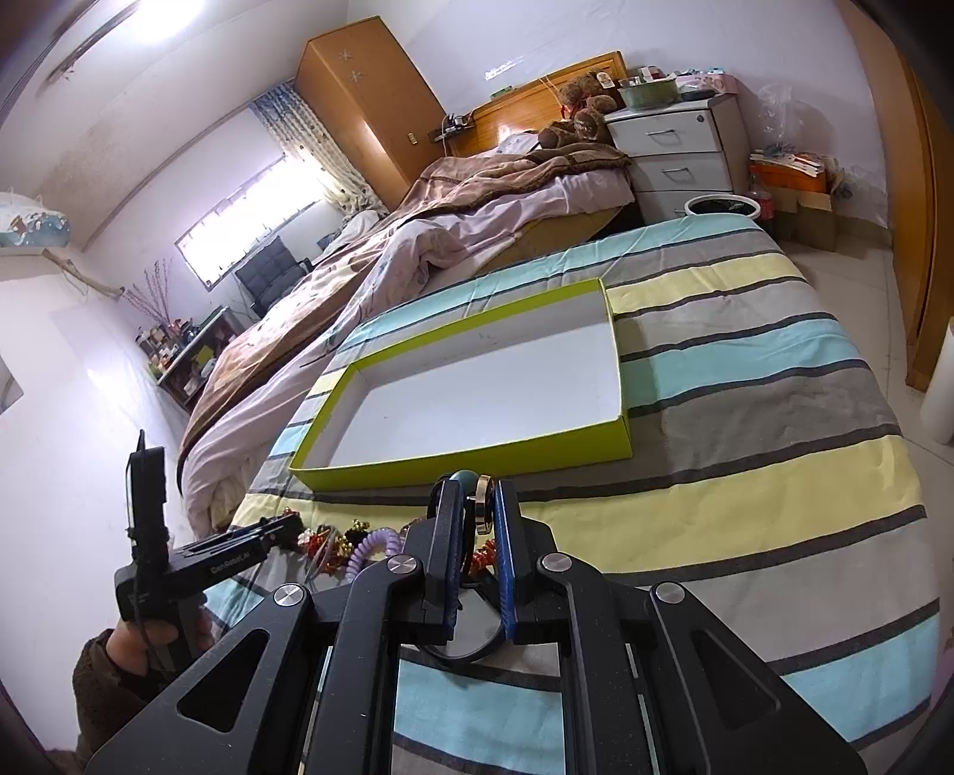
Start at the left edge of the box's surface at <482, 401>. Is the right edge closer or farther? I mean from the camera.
closer
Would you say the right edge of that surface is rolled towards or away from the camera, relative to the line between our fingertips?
towards
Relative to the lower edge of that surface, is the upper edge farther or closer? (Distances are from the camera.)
farther
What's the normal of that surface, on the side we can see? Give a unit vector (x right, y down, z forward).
(-0.46, -0.68, -0.57)
